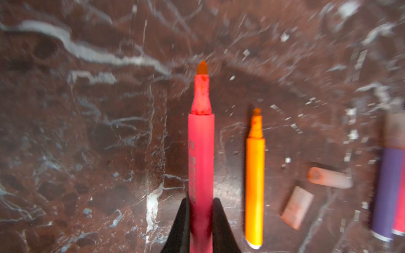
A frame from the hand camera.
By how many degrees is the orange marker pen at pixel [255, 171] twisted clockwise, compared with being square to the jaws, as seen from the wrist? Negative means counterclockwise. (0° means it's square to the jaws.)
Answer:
1
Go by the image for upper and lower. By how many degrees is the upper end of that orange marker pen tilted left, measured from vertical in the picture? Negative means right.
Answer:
-2
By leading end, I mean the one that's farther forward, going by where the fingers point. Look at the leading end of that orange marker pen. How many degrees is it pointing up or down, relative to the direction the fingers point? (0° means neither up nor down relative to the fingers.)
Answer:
65 degrees up
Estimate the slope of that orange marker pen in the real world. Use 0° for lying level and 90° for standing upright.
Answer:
2 degrees
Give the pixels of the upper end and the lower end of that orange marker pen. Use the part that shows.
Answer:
[256, 108] and [252, 248]
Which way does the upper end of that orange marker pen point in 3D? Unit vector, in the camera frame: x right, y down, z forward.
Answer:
[0.02, -1.00, -0.04]
